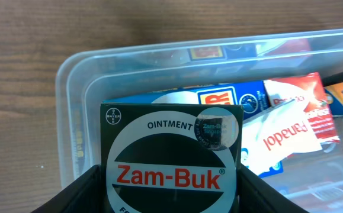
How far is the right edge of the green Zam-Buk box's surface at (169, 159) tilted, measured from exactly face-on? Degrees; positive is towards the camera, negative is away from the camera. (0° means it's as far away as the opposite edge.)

5

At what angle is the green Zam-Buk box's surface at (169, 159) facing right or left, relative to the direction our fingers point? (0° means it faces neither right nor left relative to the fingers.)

left by 8°

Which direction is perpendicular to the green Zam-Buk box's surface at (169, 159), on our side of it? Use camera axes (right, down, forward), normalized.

x=-0.07, y=-0.06, z=-1.00

